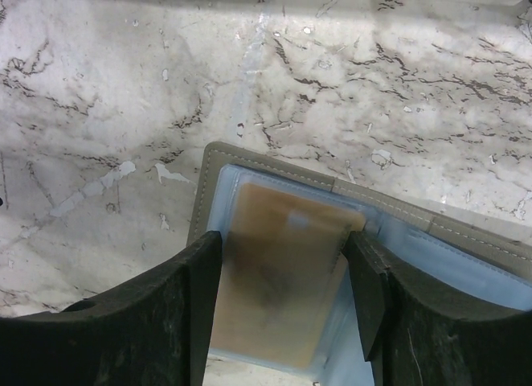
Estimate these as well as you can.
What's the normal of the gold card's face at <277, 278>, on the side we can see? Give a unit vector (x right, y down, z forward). (-0.14, 0.33, -0.93)
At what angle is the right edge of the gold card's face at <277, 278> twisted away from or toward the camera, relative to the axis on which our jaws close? Toward by 3°
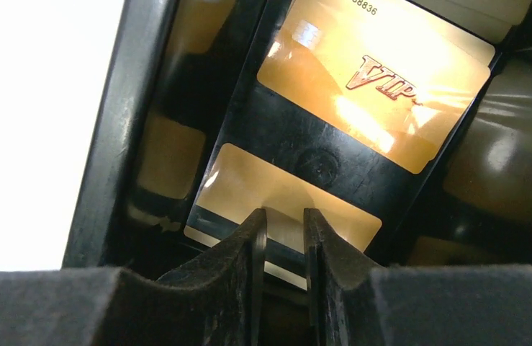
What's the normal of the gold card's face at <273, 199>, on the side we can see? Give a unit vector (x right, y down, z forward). (-0.11, 0.23, -0.97)
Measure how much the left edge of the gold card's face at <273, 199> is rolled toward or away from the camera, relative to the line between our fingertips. Away by 1°
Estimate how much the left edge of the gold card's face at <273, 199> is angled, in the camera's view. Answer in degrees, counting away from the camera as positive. 5
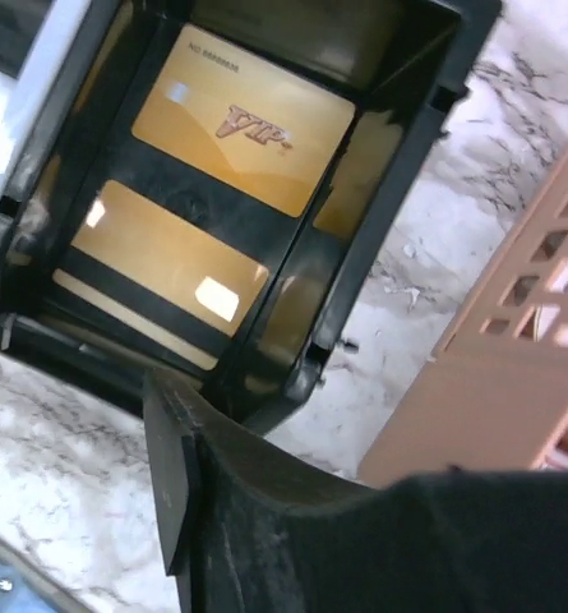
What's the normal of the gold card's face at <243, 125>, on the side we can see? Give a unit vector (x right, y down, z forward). (0.22, 0.06, -0.97)
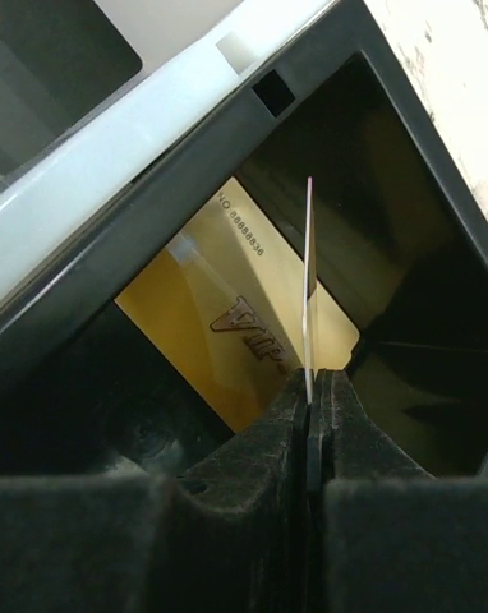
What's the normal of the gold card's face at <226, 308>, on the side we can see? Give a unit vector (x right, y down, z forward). (0.48, 0.02, -0.88)
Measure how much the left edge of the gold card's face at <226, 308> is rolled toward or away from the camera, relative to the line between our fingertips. Toward by 38°
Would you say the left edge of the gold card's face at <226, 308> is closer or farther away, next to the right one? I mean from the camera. Closer
